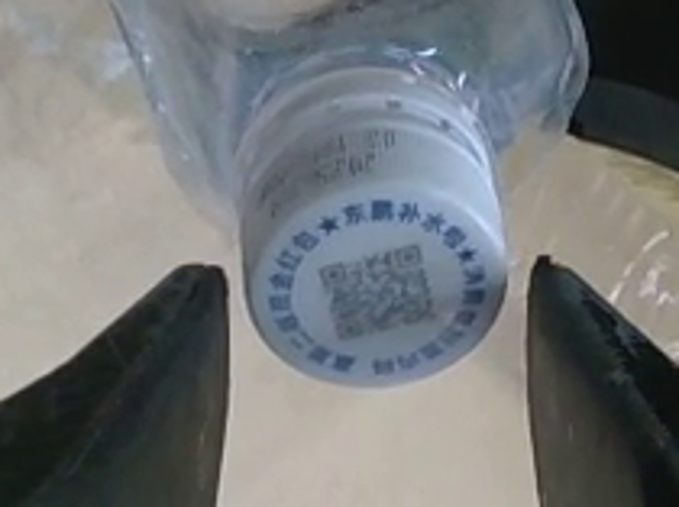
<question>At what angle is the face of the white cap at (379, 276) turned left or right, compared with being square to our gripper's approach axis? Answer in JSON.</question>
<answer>{"direction": "right", "degrees": 6}</answer>
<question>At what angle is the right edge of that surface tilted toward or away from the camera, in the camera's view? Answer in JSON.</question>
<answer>{"direction": "away", "degrees": 5}</answer>
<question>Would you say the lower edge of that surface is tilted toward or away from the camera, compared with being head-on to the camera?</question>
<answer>Away.</answer>
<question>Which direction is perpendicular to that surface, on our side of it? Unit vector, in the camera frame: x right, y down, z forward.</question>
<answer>x=0.05, y=0.45, z=-0.89</answer>
